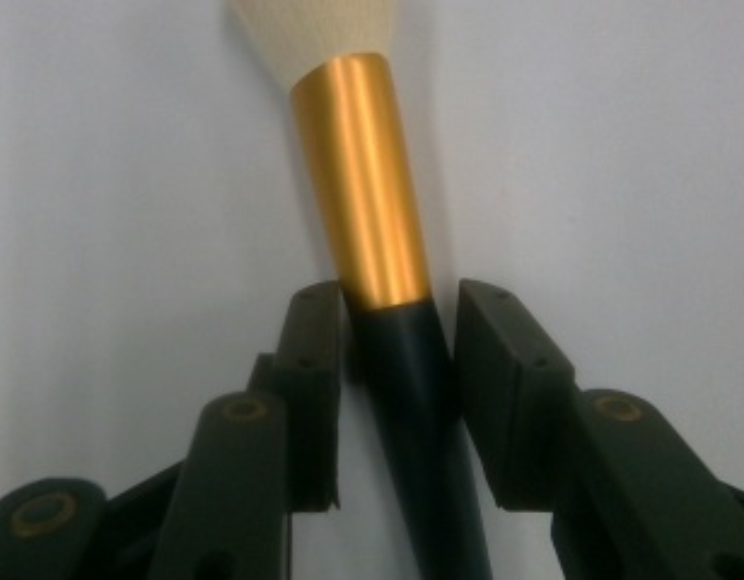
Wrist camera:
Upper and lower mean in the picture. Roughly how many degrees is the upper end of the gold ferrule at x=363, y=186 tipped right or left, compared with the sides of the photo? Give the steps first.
Ends: upper x=336, y=57; lower x=388, y=306
Result: left by 12°
